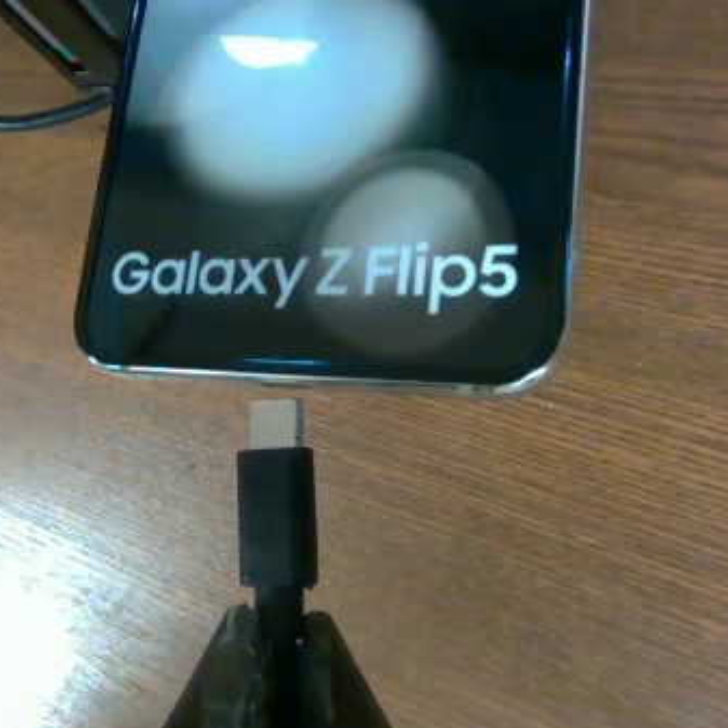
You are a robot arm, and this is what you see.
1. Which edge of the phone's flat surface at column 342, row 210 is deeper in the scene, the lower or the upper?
The upper edge
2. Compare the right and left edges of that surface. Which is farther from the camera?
The left edge
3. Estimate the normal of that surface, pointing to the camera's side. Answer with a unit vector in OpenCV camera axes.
[-0.23, -0.22, -0.95]
